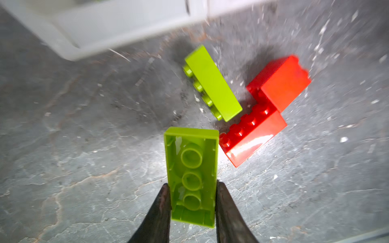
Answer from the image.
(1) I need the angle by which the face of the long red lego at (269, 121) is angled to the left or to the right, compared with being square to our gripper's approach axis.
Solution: right by 5 deg
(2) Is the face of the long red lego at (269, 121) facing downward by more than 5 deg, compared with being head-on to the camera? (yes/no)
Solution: yes
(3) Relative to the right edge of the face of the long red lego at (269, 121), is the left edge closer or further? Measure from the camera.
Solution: closer
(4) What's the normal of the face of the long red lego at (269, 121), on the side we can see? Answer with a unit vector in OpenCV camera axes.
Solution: x=0.08, y=0.22, z=-0.97
